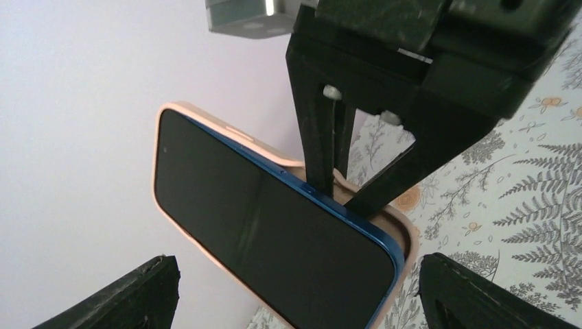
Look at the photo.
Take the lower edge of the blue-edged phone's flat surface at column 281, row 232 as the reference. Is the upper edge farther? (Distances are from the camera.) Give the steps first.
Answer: Normal (right, down, forward): x=-0.57, y=0.24, z=-0.79
Result: No
